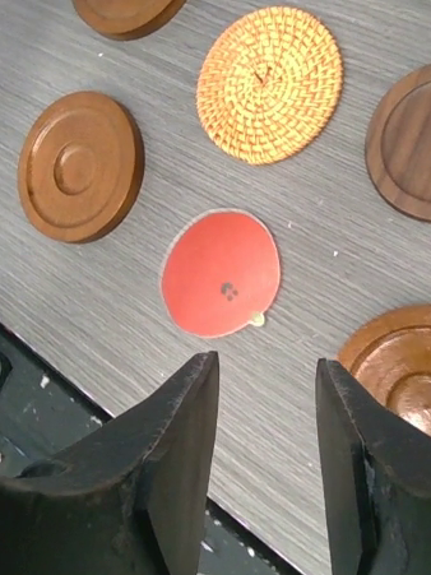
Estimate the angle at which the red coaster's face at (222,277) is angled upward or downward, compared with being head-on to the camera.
Up by 6 deg
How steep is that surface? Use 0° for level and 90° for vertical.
0 deg
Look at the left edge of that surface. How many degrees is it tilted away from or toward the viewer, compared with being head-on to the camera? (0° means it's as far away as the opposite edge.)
Away by 29 deg
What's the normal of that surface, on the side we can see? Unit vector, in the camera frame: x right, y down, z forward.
[-0.49, -0.08, -0.87]
